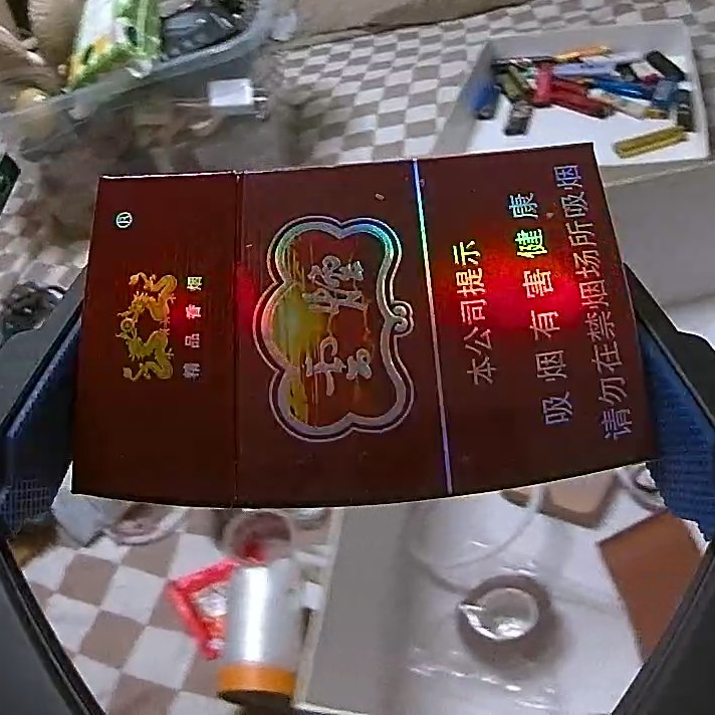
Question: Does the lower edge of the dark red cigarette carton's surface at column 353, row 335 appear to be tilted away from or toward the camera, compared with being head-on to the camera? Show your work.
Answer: Normal (right, down, forward): [-0.02, -0.16, -0.99]
Result: Toward.

